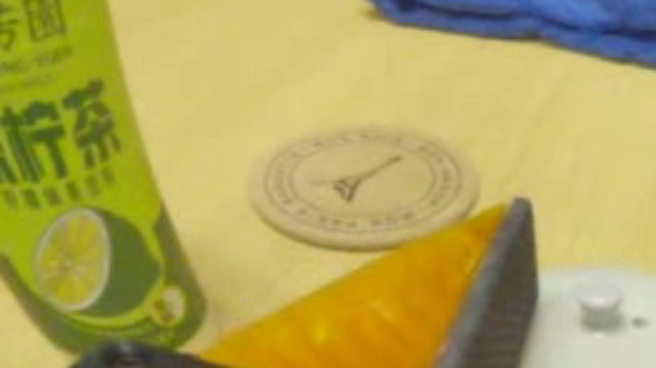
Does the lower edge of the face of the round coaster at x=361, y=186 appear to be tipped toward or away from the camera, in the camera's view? Toward.
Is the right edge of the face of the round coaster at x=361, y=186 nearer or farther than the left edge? Nearer.
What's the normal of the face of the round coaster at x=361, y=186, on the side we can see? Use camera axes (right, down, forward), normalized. x=-0.11, y=-0.82, z=-0.57
